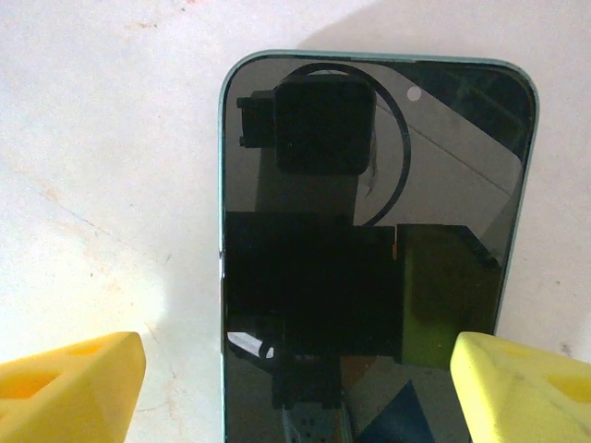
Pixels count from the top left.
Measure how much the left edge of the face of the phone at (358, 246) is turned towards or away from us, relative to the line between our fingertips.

0°.

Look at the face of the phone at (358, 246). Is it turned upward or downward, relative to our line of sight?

Down.

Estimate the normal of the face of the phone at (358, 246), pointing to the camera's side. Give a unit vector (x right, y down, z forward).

x=-0.01, y=0.20, z=-0.98

